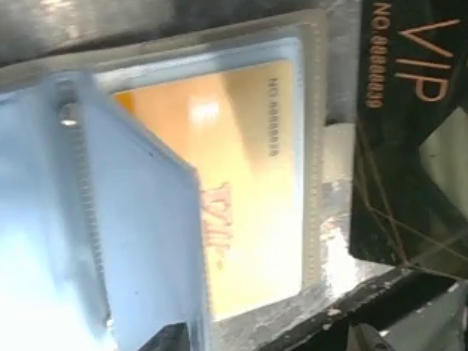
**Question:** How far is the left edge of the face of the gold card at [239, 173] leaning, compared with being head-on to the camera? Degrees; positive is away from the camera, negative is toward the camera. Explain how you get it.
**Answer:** Normal (right, down, forward): (0.48, 0.38, -0.79)
Result: -32

